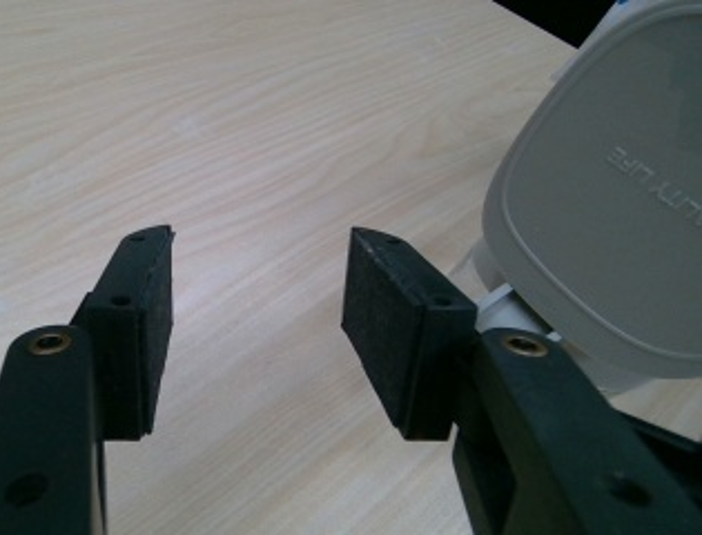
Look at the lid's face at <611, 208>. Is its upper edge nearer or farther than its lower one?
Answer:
Nearer.
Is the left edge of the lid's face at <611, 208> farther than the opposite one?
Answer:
Yes.
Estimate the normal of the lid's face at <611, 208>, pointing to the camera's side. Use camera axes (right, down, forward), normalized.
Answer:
[-0.72, 0.36, -0.60]
